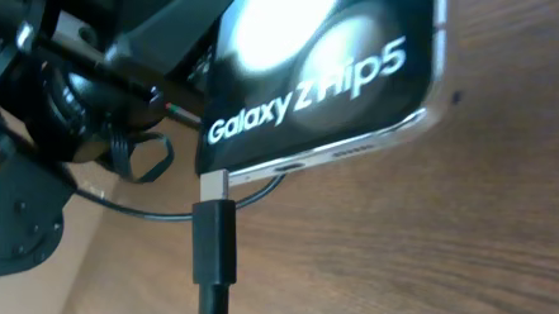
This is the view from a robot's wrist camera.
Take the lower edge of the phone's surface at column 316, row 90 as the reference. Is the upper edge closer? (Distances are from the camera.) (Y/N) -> N
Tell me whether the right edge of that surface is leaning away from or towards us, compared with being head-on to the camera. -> towards
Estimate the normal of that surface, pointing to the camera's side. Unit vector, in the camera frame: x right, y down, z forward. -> x=-0.67, y=-0.33, z=-0.66
